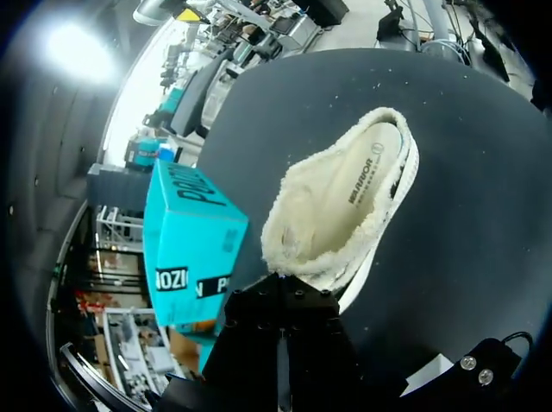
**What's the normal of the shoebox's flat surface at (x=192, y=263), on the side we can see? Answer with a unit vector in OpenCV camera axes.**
x=0.61, y=0.38, z=-0.69

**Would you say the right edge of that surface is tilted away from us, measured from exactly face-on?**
Yes

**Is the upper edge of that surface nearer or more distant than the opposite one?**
Nearer

